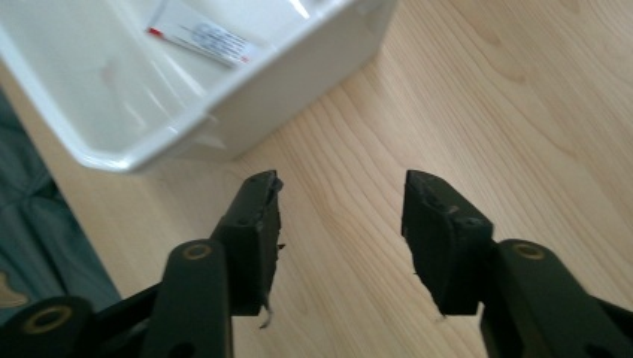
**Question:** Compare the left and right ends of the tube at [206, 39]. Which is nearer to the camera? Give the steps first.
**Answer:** Ends: right [255, 58]; left [150, 17]
Axis, left to right (right, down, forward): x=0.91, y=0.40, z=-0.10
Result: The right end.

